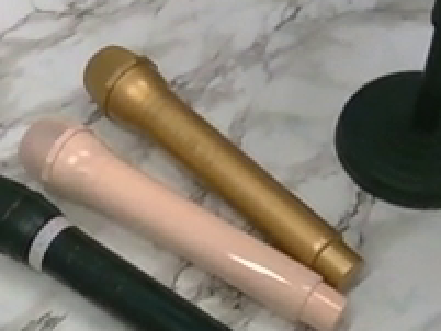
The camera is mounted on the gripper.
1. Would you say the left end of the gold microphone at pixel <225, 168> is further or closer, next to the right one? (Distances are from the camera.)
Further.
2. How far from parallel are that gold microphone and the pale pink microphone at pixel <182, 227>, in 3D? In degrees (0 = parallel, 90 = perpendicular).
12°.
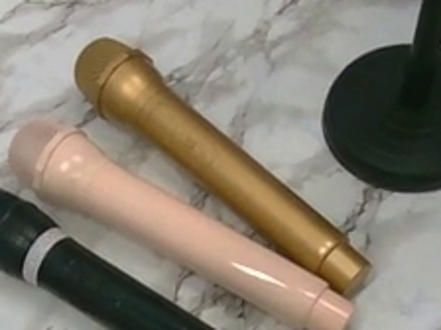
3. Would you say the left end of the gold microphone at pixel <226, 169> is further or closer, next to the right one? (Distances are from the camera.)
Further.
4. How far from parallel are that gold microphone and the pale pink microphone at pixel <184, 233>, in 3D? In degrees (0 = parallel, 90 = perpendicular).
12°.
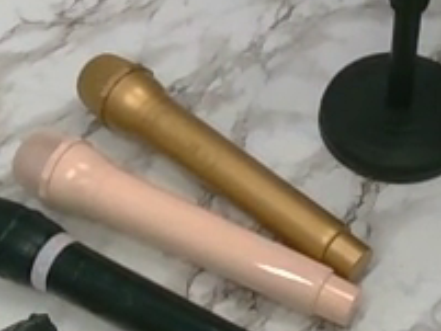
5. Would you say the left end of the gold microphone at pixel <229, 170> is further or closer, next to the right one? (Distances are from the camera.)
Further.
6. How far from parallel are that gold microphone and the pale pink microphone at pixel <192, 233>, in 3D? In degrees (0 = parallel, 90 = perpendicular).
11°.
